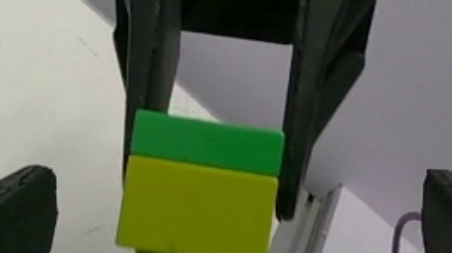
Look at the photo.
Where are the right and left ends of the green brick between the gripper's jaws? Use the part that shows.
(282, 155) and (132, 133)
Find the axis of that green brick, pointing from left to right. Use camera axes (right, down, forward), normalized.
[0.99, 0.15, -0.07]
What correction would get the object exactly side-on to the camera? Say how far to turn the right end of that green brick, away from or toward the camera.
turn it away from the camera by 5°
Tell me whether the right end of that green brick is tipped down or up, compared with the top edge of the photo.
down
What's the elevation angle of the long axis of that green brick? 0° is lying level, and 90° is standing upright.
32°
